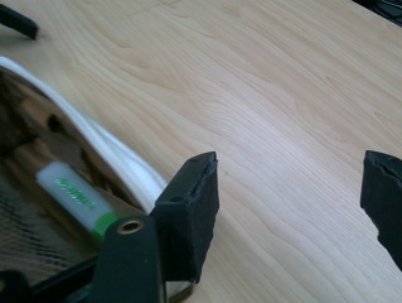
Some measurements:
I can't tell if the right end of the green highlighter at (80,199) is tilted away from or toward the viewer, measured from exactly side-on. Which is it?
Toward.
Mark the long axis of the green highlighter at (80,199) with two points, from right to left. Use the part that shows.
(112,229) and (45,167)
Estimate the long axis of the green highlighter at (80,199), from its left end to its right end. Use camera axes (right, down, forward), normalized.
x=0.72, y=0.50, z=-0.48
